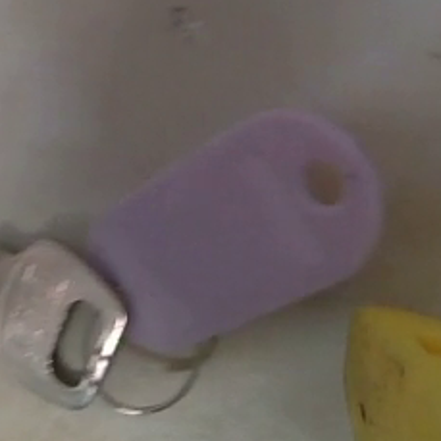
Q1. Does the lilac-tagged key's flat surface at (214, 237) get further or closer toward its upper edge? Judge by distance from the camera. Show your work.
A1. Normal (right, down, forward): [-0.39, 0.31, -0.87]
Result: Closer

